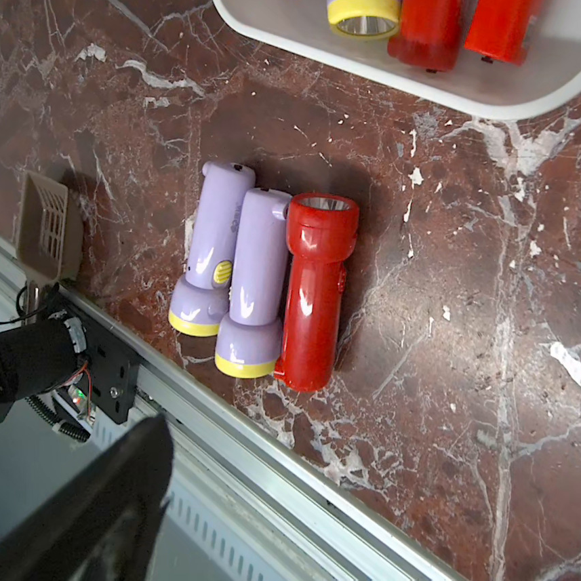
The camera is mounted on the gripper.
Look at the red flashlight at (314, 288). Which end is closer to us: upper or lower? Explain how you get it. Ends: upper (323, 194); lower (305, 391)
Axis, lower to upper (right, down, forward): [0.05, -0.89, -0.45]
Result: The upper end.
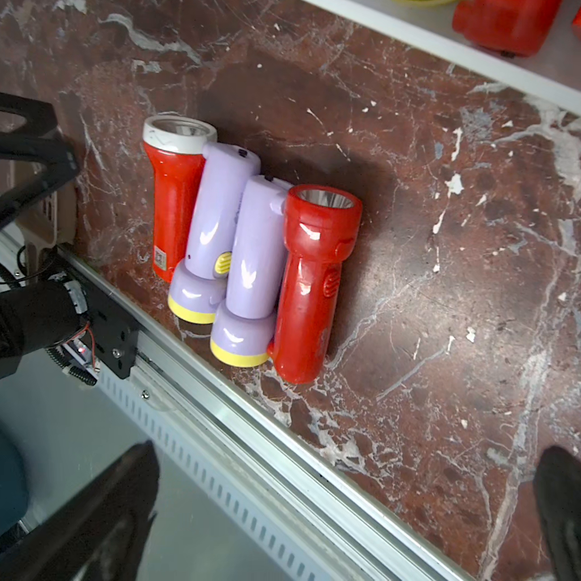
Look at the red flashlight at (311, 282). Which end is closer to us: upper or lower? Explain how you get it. Ends: upper (326, 186); lower (295, 383)
Axis, lower to upper (right, down, forward): [0.11, -0.83, -0.55]
Result: The upper end.
